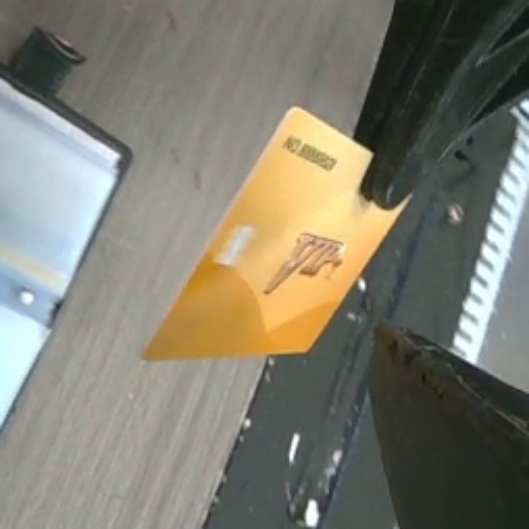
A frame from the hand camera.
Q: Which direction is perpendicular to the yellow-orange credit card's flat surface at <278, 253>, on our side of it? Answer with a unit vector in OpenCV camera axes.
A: x=0.74, y=0.53, z=-0.41
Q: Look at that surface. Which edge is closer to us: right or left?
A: Left.
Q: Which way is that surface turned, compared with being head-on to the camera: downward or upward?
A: Down.
